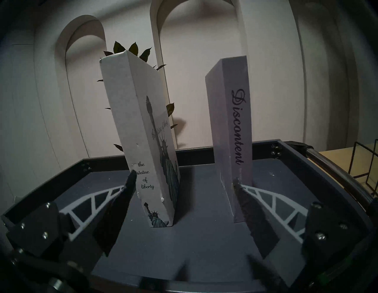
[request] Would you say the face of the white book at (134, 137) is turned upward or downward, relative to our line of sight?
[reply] down
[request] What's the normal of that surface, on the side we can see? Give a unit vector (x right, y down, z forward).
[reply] x=-0.04, y=0.34, z=-0.94
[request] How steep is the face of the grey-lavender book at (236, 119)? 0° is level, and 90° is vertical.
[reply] 88 degrees
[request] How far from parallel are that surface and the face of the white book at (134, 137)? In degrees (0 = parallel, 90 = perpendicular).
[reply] 1 degree
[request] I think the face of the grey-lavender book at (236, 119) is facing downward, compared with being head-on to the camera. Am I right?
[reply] yes
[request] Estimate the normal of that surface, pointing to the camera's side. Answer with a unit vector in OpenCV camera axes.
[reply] x=-0.02, y=0.34, z=-0.94
